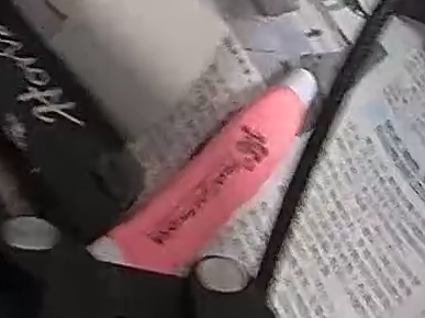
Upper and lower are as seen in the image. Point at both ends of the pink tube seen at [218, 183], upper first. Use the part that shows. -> [314, 75] and [112, 281]
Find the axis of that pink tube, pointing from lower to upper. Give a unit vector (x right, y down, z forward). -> (0.56, -0.51, 0.65)
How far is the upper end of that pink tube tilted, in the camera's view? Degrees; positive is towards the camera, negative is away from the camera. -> -42
